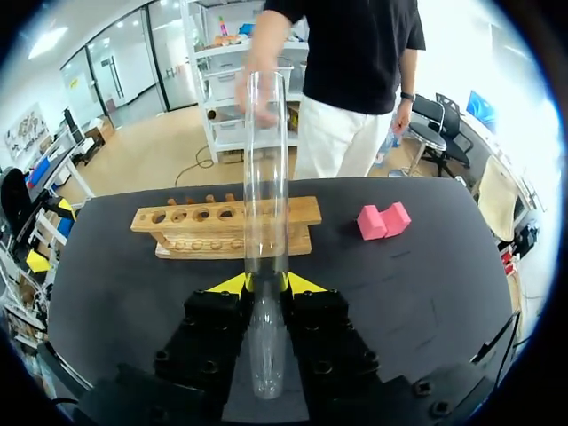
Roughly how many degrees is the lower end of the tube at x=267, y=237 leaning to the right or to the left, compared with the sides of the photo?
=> To the right by 1 degree
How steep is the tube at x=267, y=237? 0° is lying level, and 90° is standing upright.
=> 31 degrees
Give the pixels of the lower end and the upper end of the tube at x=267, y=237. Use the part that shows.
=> x=270, y=398 and x=267, y=72
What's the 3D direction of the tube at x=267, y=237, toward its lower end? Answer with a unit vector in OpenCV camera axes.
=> x=0.02, y=1.00, z=-0.09
